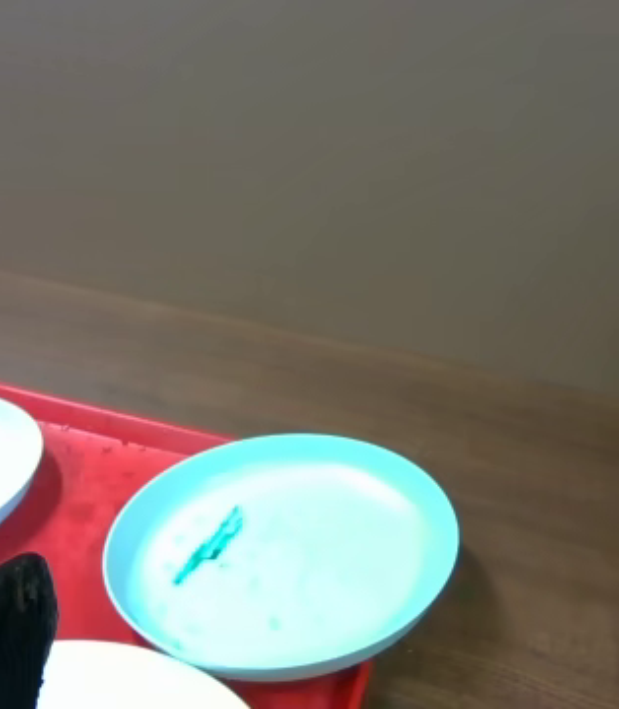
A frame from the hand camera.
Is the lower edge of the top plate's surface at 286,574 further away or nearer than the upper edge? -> Nearer
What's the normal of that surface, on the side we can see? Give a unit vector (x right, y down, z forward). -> (0.02, -0.90, -0.43)
